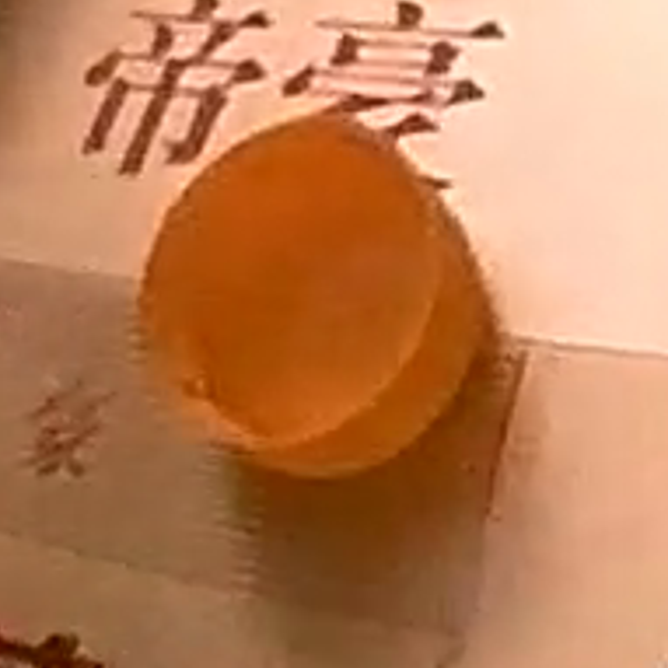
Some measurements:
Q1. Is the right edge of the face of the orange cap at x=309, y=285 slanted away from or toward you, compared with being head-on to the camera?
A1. Toward.

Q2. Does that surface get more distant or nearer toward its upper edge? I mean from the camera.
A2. More distant.

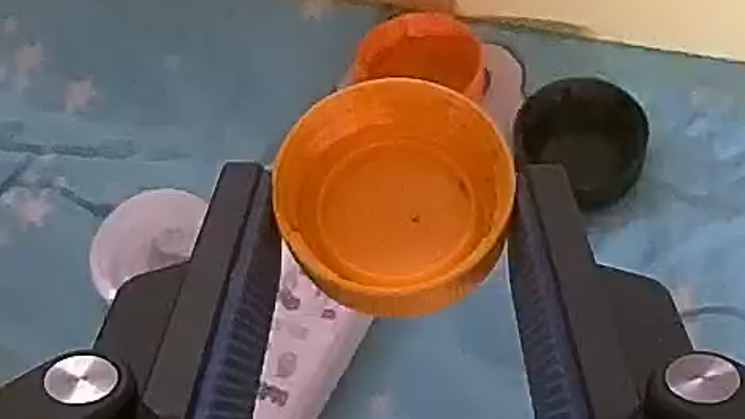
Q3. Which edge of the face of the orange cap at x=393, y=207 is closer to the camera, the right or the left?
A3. Right.

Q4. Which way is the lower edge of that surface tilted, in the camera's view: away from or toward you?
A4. Toward.

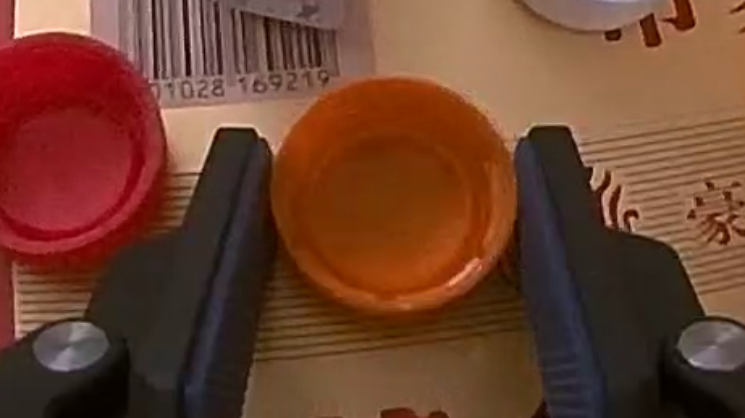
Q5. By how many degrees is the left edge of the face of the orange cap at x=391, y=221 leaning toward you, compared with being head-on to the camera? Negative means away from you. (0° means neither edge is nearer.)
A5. 1

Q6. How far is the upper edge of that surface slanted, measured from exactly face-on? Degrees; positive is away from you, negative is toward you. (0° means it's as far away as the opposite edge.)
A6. -5

